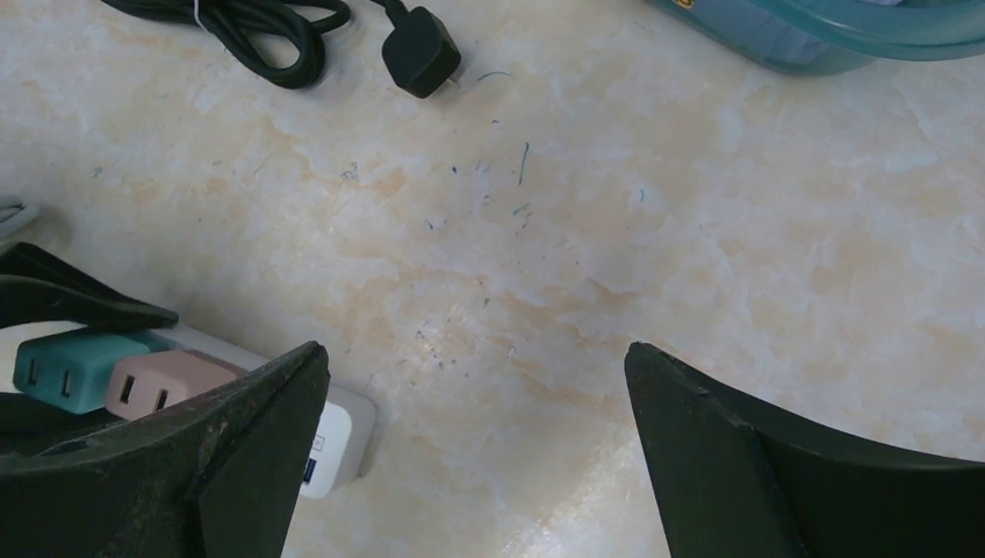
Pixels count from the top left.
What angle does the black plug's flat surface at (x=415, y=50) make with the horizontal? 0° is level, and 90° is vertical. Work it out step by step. Normal (right, down, forward): x=-0.51, y=-0.01, z=-0.86
Up: x=-0.14, y=-0.09, z=-0.99
Result: 23 degrees
